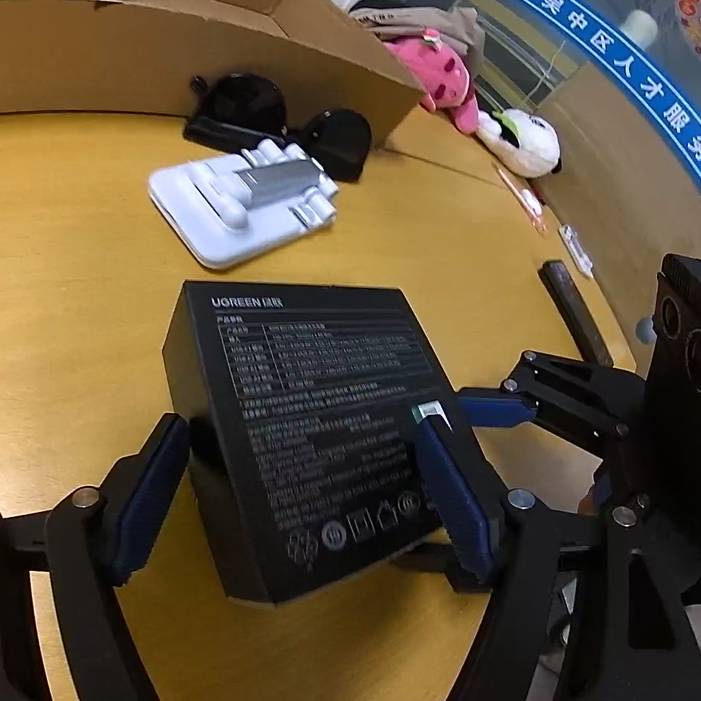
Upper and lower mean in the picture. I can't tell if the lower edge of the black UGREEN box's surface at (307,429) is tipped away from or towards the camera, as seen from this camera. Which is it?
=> Towards
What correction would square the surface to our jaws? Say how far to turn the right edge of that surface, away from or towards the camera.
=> Turn it 25 degrees towards the camera
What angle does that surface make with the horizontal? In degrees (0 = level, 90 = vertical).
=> 4 degrees
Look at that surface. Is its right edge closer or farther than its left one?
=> Farther
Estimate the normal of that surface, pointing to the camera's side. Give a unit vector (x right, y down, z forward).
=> x=0.52, y=-0.47, z=-0.71
